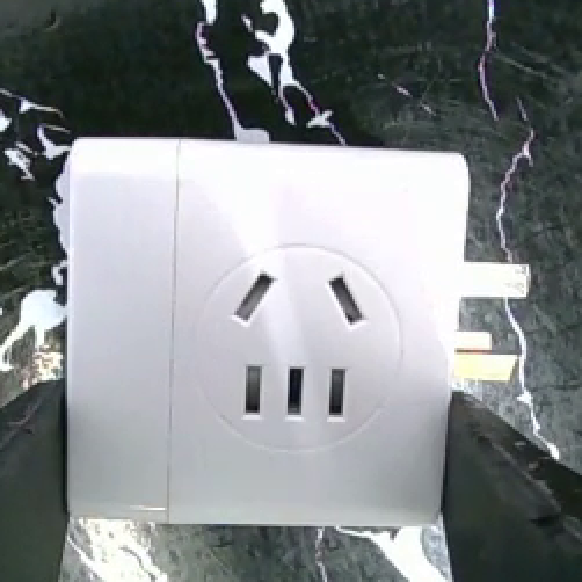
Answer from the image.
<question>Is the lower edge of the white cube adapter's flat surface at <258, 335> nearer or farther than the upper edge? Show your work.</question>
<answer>Normal (right, down, forward): (0.07, 0.16, -0.99)
Result: farther</answer>
